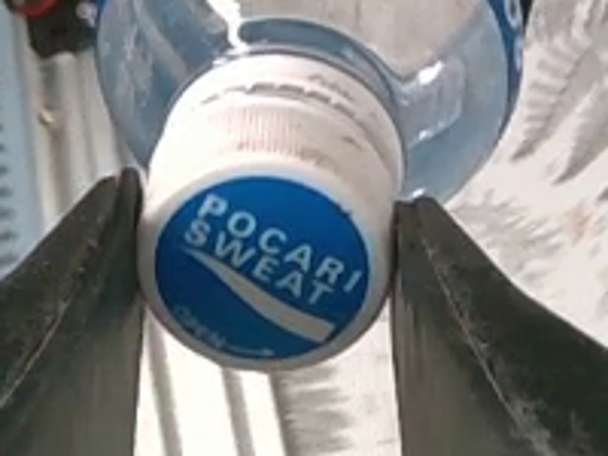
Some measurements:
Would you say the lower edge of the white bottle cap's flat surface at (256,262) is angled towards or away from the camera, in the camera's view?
Away from the camera.

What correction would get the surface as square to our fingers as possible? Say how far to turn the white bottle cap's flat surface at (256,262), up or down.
Turn it down by 29°.

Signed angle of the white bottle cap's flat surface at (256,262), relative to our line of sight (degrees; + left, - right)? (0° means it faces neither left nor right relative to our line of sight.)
7

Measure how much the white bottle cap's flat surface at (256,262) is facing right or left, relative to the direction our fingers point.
Left by 5°.

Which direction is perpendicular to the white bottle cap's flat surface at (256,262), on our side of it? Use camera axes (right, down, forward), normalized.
[-0.07, 0.47, -0.88]

